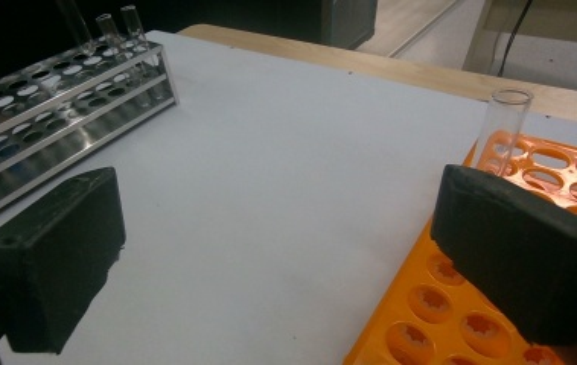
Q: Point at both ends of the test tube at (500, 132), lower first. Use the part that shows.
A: (487, 173) and (513, 89)
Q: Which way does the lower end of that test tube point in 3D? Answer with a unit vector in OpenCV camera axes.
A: x=0.14, y=0.76, z=0.64
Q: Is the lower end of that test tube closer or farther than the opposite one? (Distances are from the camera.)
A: Farther
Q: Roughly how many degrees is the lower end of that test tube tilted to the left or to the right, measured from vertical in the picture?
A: To the left by 17 deg
